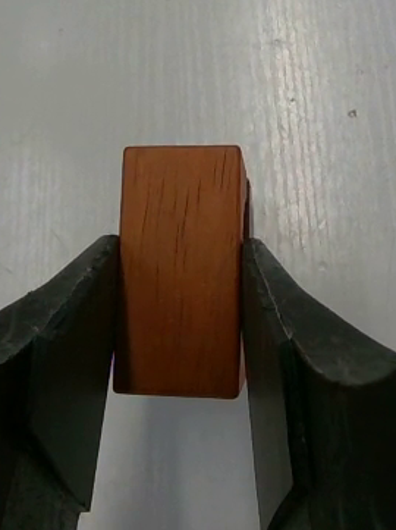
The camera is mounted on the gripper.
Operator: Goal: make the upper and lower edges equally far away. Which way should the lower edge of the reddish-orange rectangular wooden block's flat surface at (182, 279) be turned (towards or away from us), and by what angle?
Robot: Turn it away from us by 1 deg
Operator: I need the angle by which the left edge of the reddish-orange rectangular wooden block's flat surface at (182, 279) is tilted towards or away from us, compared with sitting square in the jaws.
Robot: Away by 4 deg
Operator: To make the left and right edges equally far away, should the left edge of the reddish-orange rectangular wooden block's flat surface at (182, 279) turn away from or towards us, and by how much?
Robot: Turn it towards us by 6 deg
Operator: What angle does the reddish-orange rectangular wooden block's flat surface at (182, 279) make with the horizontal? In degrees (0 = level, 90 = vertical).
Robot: 4 deg
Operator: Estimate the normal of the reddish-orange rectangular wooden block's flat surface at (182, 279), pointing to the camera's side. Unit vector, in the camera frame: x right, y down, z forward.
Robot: x=-0.08, y=-0.05, z=-1.00
